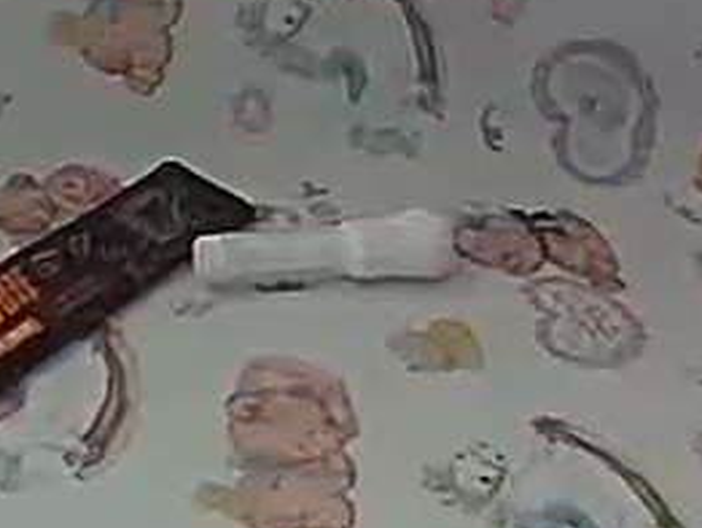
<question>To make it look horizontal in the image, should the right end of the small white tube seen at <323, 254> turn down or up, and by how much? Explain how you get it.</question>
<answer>Ends: right <454, 242>; left <191, 266>
Result: turn it down by 5 degrees</answer>
